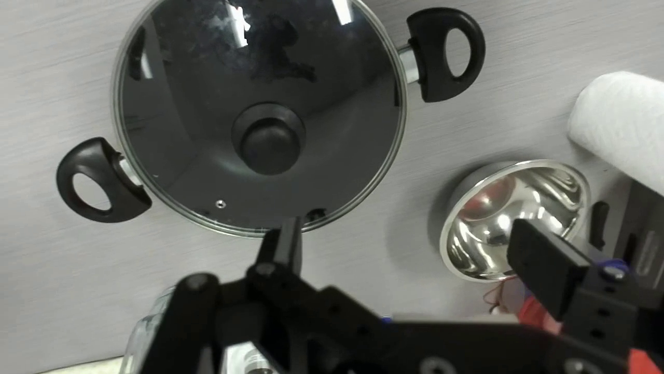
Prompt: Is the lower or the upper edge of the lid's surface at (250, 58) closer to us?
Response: Upper.

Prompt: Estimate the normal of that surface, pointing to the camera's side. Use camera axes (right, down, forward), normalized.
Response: [0.10, 0.55, -0.83]

